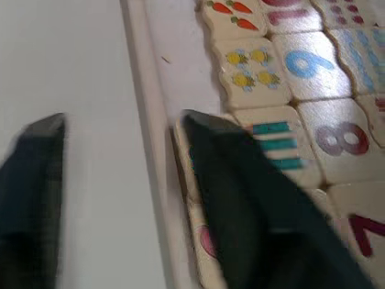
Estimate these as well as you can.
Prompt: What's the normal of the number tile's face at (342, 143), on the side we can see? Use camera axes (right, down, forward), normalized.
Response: x=0.23, y=-0.31, z=-0.92

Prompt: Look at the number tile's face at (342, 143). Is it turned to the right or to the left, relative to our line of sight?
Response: Right

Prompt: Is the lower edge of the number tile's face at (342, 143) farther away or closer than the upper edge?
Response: Closer

